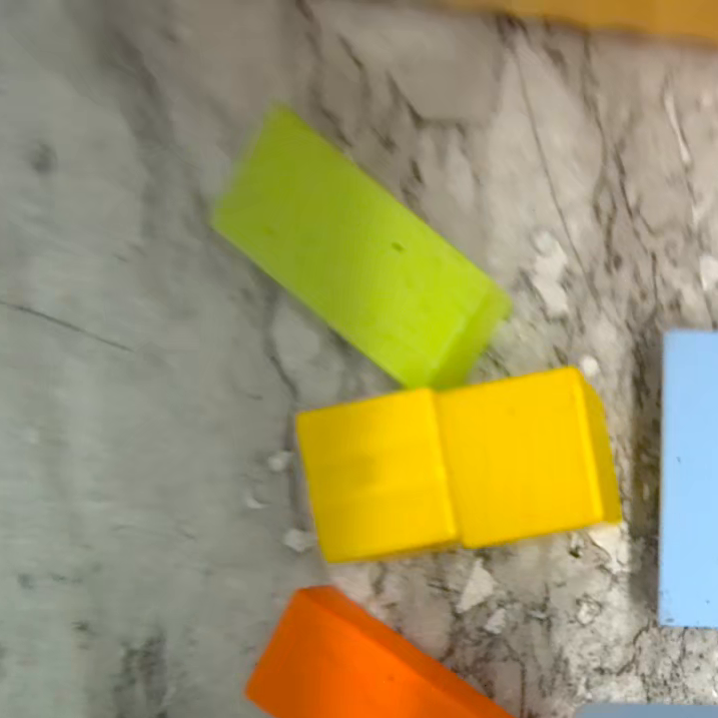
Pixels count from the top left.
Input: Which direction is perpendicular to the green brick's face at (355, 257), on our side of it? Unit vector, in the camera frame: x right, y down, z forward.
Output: x=-0.46, y=-0.20, z=-0.87
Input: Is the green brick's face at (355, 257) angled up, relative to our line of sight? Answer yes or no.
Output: yes
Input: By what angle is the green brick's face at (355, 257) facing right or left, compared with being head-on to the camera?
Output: 28 degrees left
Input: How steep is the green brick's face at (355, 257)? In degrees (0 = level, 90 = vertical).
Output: 1 degree
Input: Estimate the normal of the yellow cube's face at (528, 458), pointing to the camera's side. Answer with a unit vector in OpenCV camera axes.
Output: x=-0.45, y=-0.16, z=-0.88
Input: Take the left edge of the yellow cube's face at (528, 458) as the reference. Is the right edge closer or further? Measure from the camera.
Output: closer
